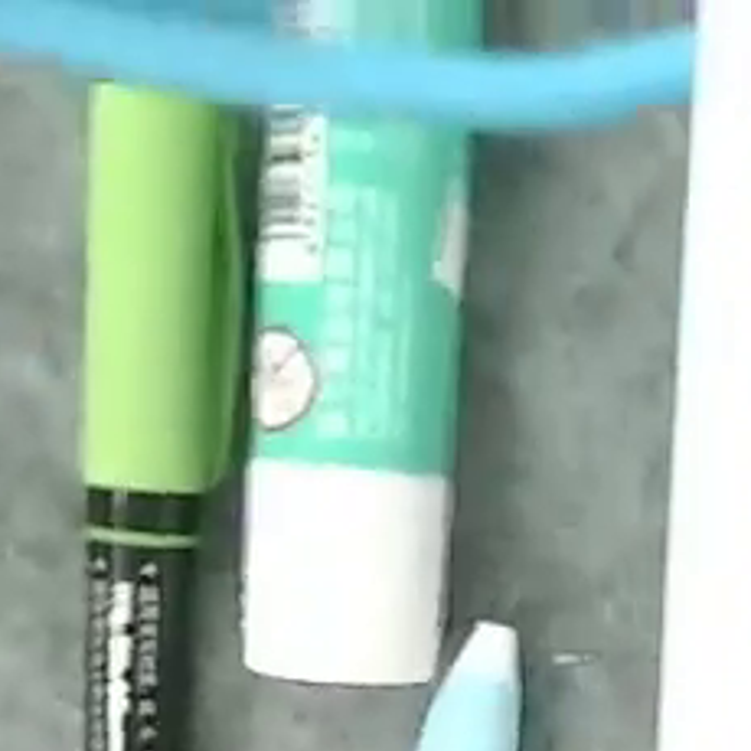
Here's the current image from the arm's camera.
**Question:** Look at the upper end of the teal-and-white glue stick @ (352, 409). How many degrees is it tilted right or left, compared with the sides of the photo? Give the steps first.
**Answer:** Ends: upper (371, 110); lower (334, 684)
Result: right by 4 deg

